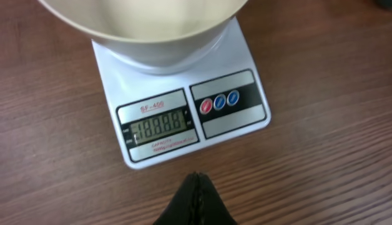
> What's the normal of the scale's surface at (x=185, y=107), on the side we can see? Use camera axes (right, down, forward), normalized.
x=0.09, y=-0.10, z=-0.99
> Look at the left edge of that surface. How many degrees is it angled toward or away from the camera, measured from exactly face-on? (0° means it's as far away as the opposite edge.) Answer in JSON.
{"direction": "toward", "degrees": 2}
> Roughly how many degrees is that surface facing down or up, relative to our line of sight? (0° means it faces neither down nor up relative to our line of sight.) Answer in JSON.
{"direction": "up", "degrees": 7}
